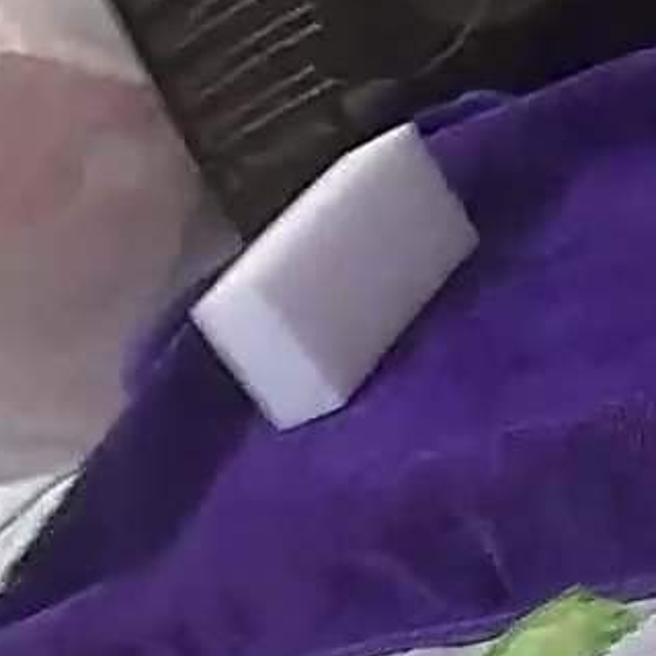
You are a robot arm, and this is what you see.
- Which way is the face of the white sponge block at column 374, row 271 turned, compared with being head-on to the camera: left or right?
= right
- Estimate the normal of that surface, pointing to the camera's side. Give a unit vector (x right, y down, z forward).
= [0.59, -0.25, -0.77]
